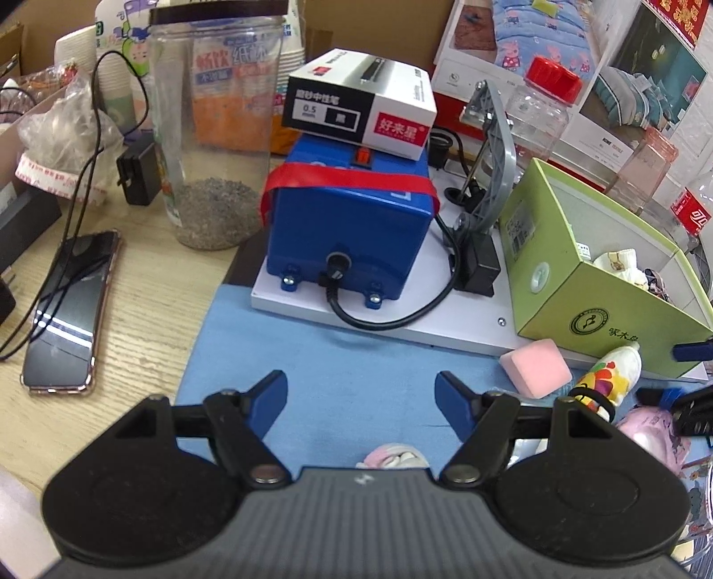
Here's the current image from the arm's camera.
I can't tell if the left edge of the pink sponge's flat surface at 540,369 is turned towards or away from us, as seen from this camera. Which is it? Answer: towards us
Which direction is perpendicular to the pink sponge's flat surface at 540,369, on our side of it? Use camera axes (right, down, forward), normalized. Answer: x=0.09, y=-0.27, z=-0.96
